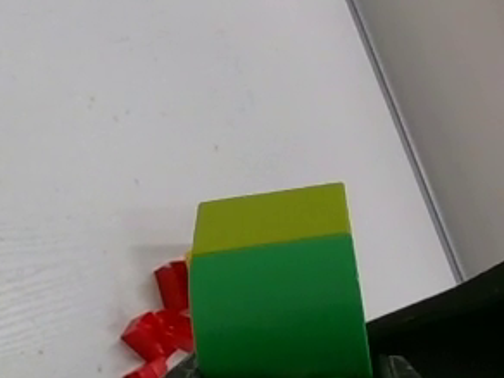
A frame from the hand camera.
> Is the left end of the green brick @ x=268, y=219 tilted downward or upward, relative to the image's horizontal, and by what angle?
Downward by 8°
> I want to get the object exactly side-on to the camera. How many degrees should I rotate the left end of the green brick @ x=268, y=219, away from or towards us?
Turn it towards us by 6°
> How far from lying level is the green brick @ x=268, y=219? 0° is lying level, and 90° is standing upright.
52°
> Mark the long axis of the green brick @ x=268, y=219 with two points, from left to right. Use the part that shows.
x=188, y=230 and x=347, y=209
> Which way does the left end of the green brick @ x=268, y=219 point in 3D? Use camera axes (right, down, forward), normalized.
x=-0.98, y=0.14, z=0.12
